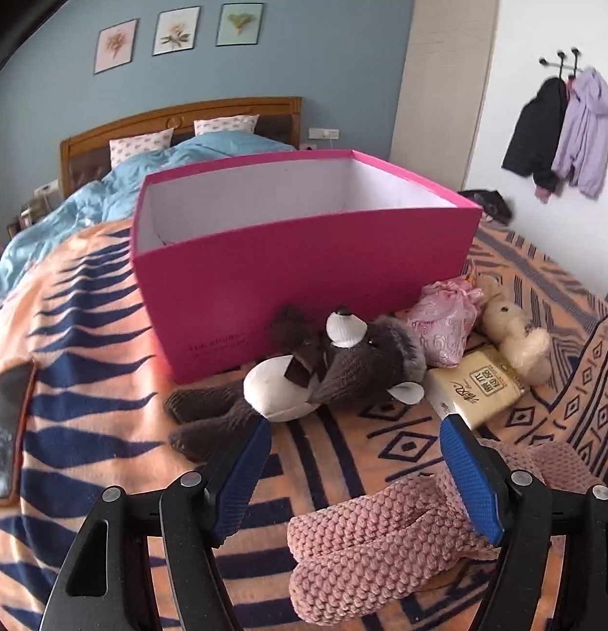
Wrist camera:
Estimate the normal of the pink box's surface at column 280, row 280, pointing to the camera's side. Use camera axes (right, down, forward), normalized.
x=0.43, y=0.59, z=-0.68
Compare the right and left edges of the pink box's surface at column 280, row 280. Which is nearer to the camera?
The left edge.
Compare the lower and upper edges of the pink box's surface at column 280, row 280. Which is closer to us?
The upper edge.
